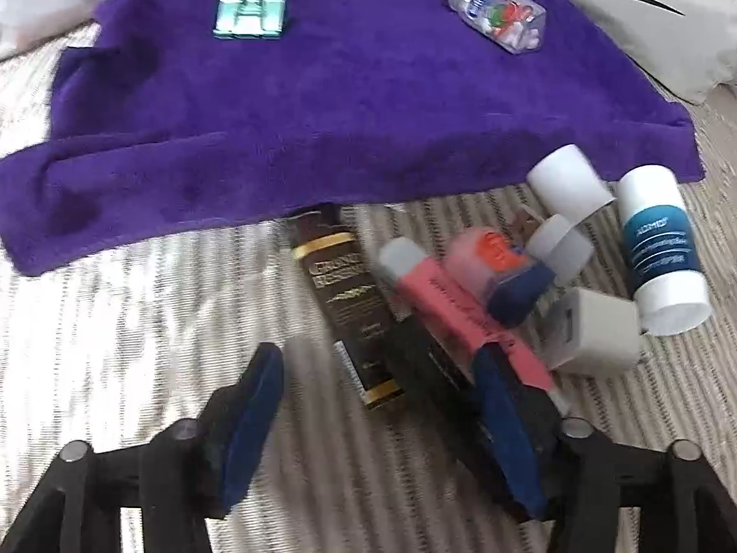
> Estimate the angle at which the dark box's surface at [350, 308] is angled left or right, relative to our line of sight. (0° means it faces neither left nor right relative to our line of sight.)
2 degrees right
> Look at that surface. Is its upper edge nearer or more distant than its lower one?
more distant
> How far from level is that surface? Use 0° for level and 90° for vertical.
3 degrees
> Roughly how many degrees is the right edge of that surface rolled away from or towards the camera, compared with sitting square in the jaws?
5 degrees away
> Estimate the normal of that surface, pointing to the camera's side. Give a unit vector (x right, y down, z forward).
[0.08, -0.49, -0.87]
